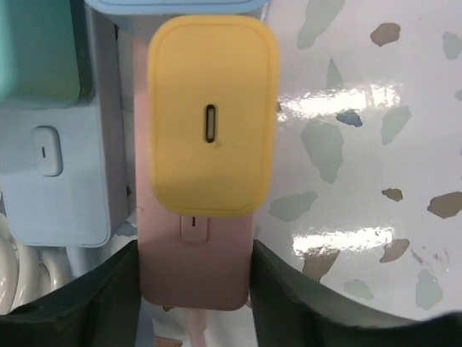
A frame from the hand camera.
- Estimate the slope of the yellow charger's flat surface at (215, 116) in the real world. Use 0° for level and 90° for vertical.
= 3°
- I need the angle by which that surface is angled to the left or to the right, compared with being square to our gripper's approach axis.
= 4° left
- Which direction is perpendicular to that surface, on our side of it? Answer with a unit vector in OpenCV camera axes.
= [0.03, 0.14, -0.99]
